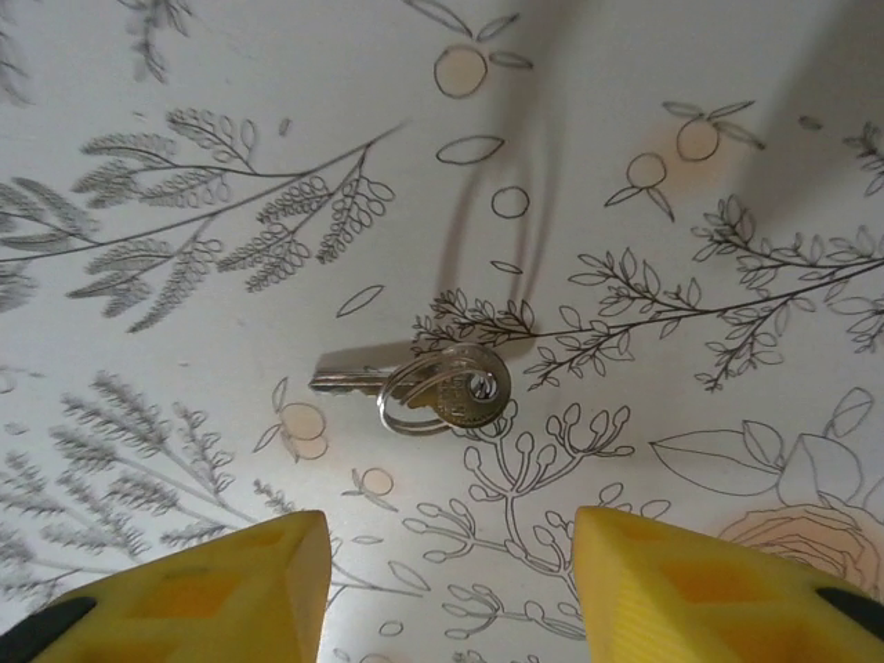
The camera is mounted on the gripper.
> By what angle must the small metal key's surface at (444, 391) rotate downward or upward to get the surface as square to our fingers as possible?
Turn it downward by 19°
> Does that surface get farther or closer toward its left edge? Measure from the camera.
Farther
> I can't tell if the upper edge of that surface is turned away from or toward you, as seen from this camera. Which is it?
Toward me
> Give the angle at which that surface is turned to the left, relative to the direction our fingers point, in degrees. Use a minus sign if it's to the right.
14
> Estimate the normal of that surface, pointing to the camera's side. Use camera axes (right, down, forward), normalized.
[-0.23, 0.11, -0.97]
